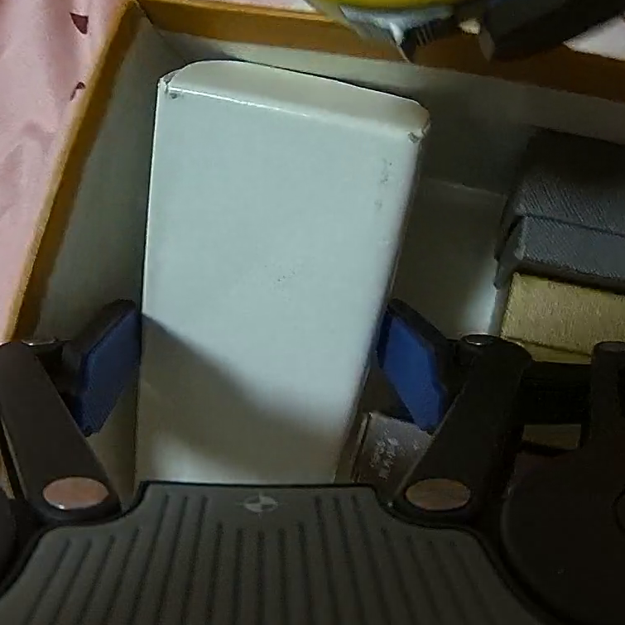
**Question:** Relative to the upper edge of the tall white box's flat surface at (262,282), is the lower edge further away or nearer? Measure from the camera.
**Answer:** further away

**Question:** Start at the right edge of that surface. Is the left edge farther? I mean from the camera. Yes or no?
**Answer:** yes

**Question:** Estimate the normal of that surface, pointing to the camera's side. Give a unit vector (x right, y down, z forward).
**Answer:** [-0.21, 0.43, -0.88]

